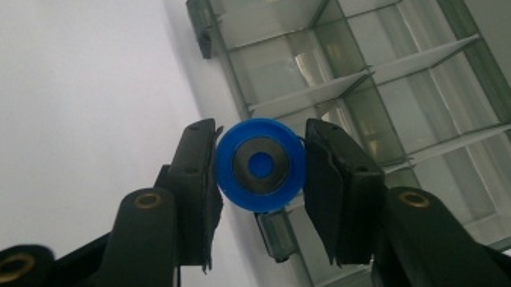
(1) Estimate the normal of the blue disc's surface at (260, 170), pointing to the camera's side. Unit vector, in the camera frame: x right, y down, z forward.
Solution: x=0.07, y=0.06, z=-1.00
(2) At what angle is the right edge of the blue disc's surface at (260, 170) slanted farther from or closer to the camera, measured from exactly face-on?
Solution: farther from the camera by 5 degrees
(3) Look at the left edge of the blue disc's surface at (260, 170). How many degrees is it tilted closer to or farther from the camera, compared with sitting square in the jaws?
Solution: farther from the camera by 1 degree
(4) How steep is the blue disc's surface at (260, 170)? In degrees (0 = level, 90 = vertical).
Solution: 13 degrees
